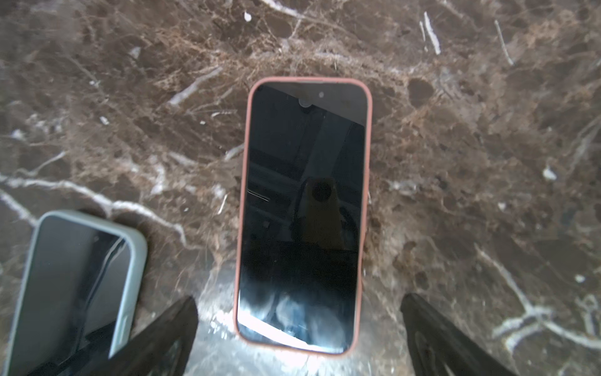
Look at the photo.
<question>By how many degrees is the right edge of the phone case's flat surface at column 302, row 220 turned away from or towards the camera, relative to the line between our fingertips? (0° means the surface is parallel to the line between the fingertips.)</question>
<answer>towards the camera by 4°</answer>
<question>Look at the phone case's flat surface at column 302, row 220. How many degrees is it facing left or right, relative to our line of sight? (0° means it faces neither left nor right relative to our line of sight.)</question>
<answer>left by 4°</answer>
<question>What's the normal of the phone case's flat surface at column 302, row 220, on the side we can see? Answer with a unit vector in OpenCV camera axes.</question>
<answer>[-0.07, -0.03, -1.00]</answer>
